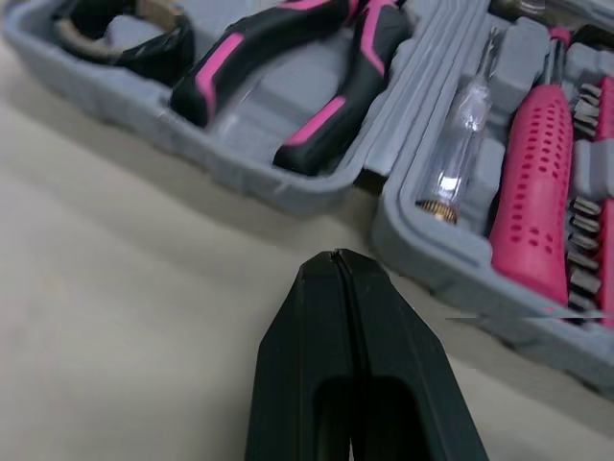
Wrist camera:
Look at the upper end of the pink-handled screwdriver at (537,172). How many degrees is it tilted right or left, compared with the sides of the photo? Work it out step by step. Ends: upper (553,29); lower (522,299)
Result: right by 7°
